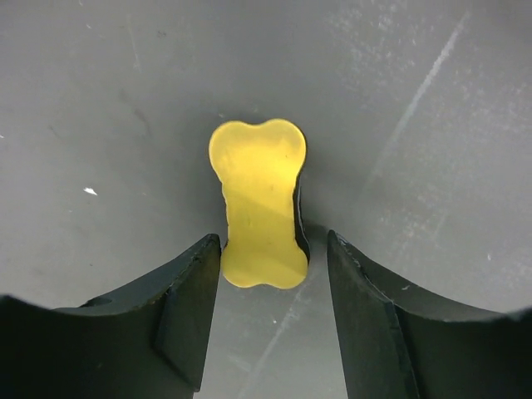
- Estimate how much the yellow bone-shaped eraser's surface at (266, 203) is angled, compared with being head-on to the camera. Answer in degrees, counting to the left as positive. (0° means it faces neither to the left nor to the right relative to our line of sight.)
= 7
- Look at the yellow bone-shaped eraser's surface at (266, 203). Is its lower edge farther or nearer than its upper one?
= Farther
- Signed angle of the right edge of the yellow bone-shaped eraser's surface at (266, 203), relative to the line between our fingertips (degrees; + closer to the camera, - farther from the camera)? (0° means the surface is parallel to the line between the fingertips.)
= 5
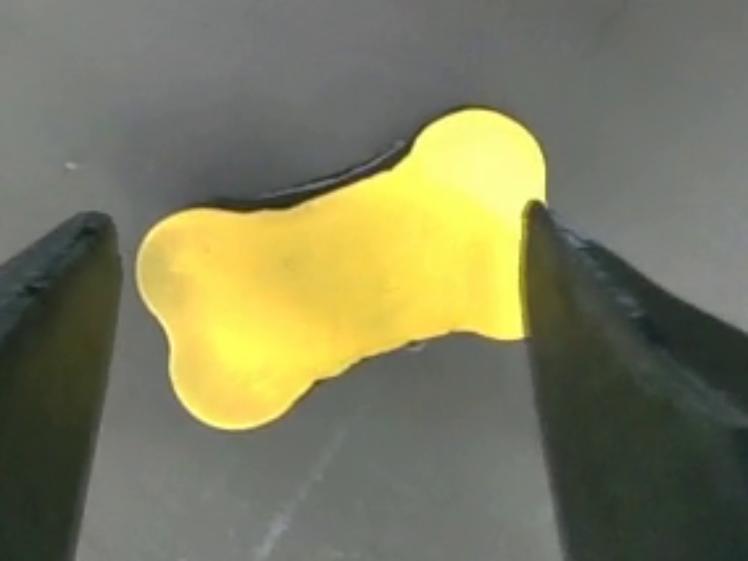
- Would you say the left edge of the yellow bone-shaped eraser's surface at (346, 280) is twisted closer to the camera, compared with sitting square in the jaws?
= No
